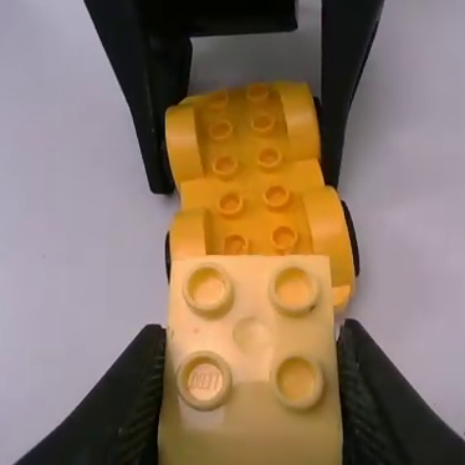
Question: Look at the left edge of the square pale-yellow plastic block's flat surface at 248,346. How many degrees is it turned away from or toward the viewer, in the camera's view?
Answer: toward by 3°

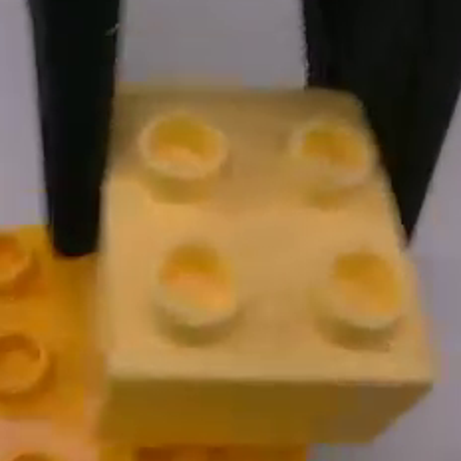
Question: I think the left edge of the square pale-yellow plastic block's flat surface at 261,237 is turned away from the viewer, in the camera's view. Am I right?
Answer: no

